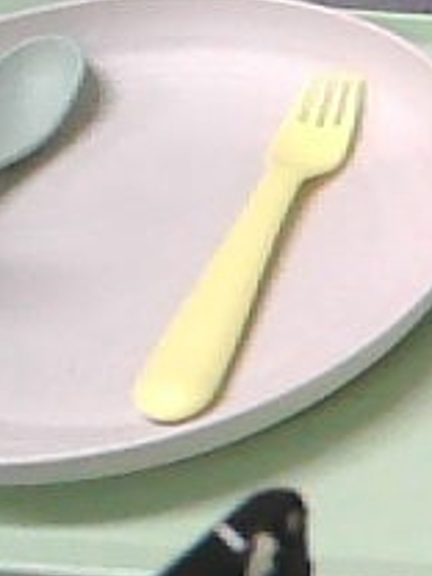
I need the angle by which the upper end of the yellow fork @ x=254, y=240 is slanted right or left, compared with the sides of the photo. right by 29°
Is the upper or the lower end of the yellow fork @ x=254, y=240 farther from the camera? upper
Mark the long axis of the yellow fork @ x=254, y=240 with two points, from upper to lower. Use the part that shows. x=348, y=70 and x=155, y=419
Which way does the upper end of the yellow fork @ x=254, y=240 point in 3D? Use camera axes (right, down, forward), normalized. [0.35, -0.67, 0.66]
